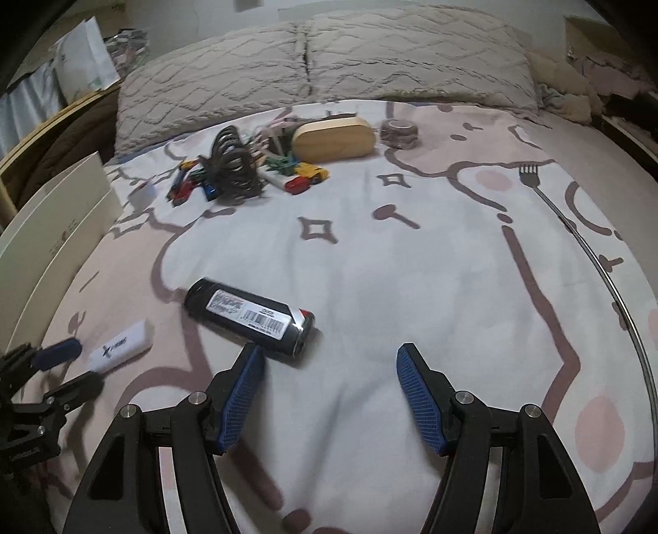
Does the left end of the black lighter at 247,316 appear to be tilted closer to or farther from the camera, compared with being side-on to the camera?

farther

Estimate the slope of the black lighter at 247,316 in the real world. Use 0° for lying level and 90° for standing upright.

1°

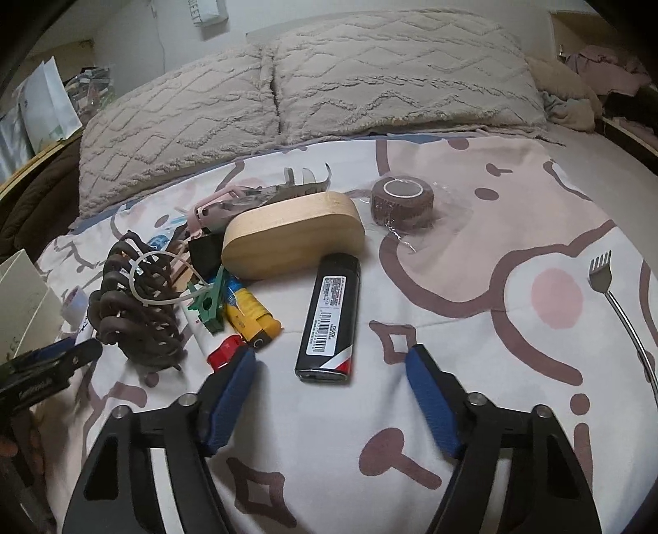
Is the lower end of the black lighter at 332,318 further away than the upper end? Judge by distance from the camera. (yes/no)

no

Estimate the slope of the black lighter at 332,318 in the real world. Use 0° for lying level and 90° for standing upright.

0°

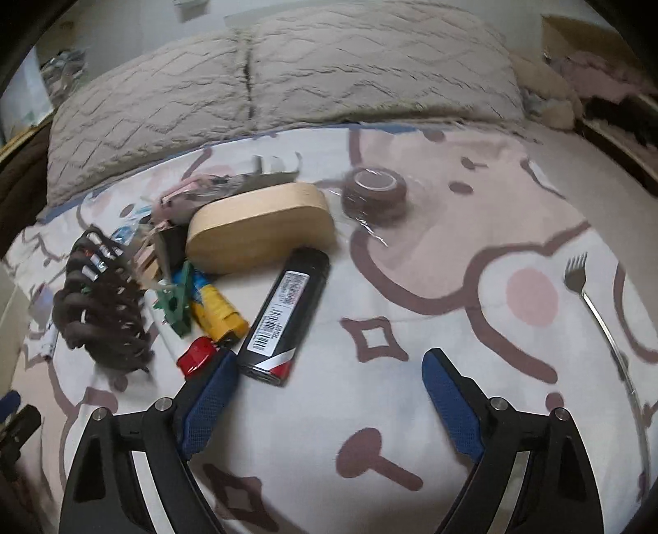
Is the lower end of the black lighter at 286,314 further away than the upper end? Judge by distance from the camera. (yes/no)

no

